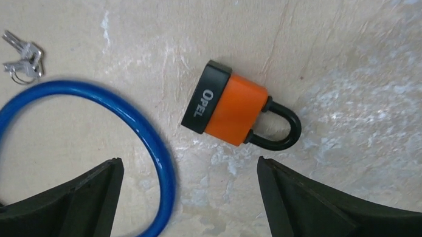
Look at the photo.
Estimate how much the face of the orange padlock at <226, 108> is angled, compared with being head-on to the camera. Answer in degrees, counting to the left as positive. 5
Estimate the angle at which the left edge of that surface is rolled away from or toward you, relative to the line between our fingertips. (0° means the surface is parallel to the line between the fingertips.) away from me by 11 degrees
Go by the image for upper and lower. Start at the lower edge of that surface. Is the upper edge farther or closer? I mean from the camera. closer
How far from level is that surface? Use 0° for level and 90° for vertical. 6 degrees
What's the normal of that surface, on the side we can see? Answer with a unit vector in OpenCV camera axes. [-0.13, 0.39, -0.91]
